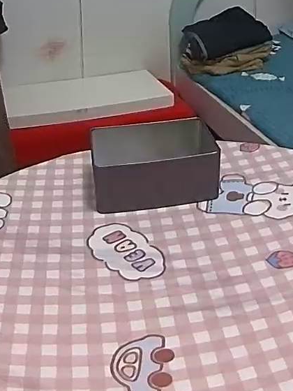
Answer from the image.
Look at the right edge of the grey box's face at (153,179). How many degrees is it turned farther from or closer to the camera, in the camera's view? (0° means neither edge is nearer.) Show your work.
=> Normal (right, down, forward): x=0.16, y=0.58, z=-0.80
Result: farther by 12°
